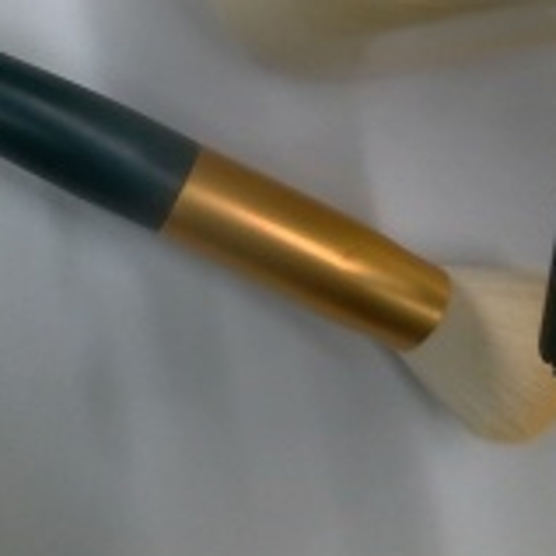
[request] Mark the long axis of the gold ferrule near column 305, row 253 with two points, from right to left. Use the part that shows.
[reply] column 439, row 317 and column 180, row 192
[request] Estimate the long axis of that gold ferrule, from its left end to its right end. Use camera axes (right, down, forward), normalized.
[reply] (0.89, 0.42, 0.19)
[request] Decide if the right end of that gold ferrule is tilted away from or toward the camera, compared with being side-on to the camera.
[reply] away from the camera
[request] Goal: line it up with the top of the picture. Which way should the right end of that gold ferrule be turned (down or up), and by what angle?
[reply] turn it 26 degrees up
